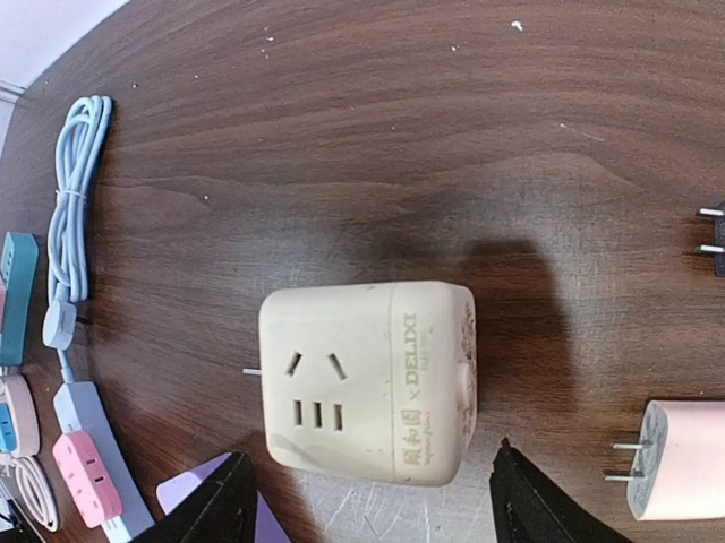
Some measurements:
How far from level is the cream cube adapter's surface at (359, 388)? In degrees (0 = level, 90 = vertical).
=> 1°
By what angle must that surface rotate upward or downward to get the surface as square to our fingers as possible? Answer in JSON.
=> {"turn": "down", "degrees": 29}
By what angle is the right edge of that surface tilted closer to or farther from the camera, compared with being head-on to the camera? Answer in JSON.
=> {"direction": "closer", "degrees": 24}
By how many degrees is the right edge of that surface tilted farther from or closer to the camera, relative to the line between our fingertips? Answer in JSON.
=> {"direction": "closer", "degrees": 22}
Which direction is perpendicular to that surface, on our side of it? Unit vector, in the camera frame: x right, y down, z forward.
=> (-0.40, -0.08, -0.91)
